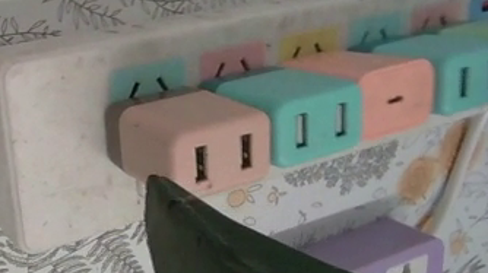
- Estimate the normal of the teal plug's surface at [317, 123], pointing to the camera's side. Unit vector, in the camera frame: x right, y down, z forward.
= (0.65, 0.23, -0.72)
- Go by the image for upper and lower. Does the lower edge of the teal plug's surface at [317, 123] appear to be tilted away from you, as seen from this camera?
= Yep.
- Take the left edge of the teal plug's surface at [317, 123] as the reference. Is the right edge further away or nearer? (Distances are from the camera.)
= Further away.
